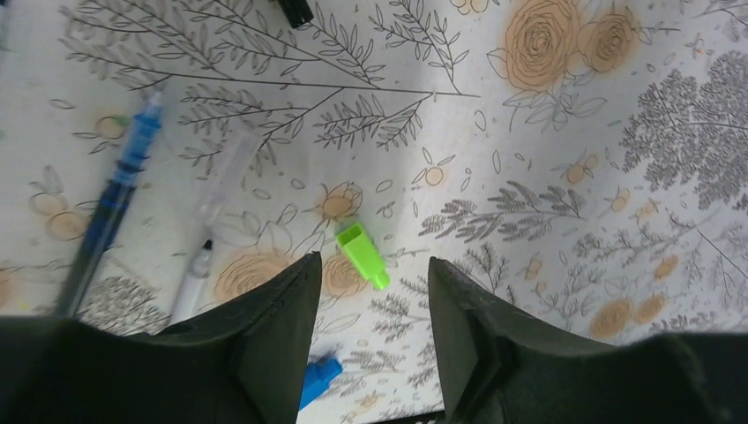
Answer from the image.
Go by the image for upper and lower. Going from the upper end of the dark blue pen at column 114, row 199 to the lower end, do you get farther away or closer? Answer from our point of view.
farther away
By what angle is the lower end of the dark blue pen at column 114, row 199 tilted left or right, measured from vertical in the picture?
24° left
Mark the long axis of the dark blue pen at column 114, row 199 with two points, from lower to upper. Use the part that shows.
column 62, row 316 and column 161, row 93
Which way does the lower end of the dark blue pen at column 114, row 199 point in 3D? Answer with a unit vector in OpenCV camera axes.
(-0.52, 0.83, 0.20)
